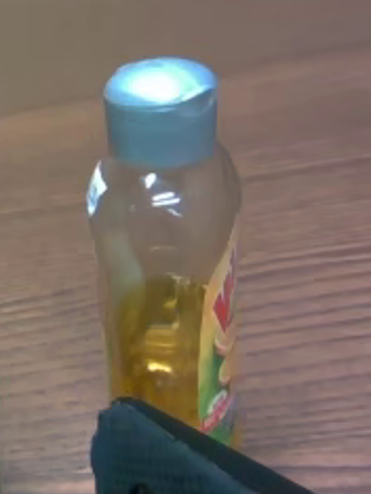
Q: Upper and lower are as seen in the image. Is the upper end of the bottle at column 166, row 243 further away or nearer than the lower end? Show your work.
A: Ends: upper column 161, row 58; lower column 170, row 436
Axis, lower to upper (right, down, forward): (0.01, -0.90, -0.45)
Result: Nearer.
